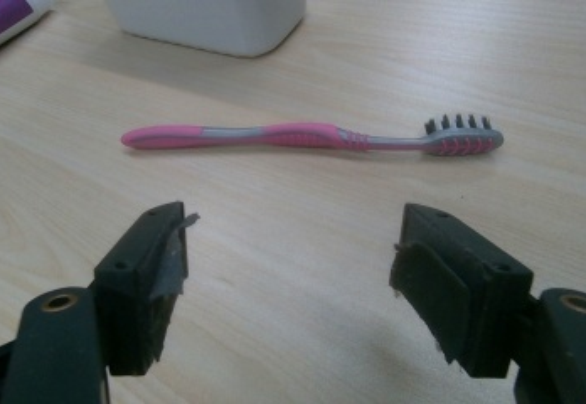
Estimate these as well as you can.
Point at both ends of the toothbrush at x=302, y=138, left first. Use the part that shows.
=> x=121, y=136 and x=502, y=140
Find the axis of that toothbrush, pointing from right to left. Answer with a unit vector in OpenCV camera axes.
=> x=-0.99, y=-0.05, z=0.16
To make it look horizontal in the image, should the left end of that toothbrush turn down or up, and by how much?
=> turn it 1° down
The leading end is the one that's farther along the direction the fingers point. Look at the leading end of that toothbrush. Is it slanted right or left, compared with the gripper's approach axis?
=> left
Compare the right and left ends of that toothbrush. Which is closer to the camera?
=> right
